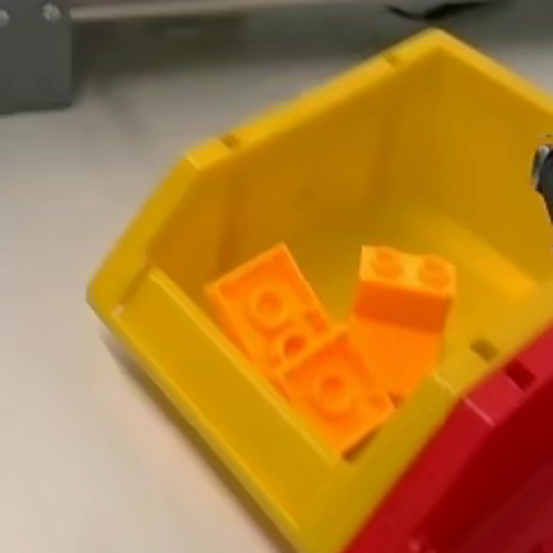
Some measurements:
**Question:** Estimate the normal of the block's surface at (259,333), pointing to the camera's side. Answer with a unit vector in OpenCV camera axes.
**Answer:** x=0.01, y=-0.55, z=-0.84

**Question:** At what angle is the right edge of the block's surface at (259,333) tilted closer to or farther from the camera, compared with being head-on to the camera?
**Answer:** 0°

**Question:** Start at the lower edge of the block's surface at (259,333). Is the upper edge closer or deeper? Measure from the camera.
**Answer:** deeper

